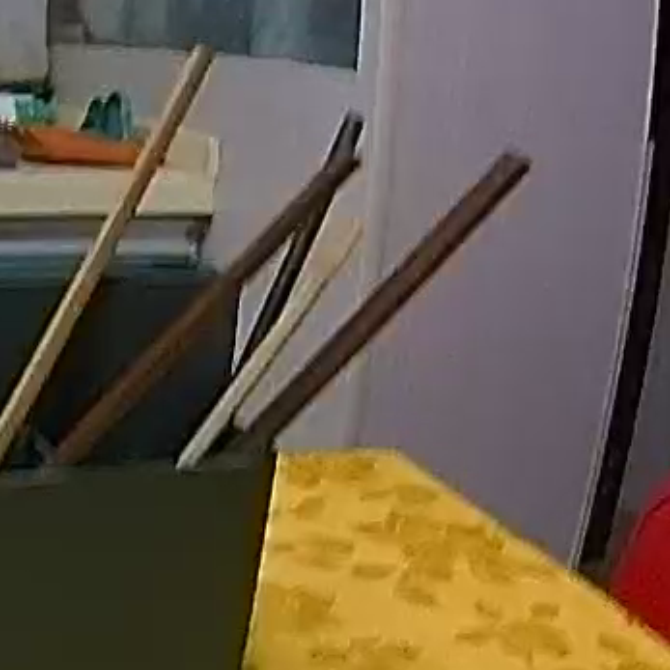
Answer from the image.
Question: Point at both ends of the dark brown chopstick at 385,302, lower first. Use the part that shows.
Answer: 245,450 and 522,153

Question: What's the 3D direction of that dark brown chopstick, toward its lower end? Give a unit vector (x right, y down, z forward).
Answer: (-0.69, 0.72, 0.06)

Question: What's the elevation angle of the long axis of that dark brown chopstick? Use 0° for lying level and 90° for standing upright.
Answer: 53 deg.

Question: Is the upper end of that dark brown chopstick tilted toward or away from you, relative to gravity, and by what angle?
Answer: 10 deg away from me.

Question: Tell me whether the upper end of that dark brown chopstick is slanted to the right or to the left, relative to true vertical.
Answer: To the right.

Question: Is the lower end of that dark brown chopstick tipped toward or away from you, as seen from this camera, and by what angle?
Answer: 1 deg away from me.

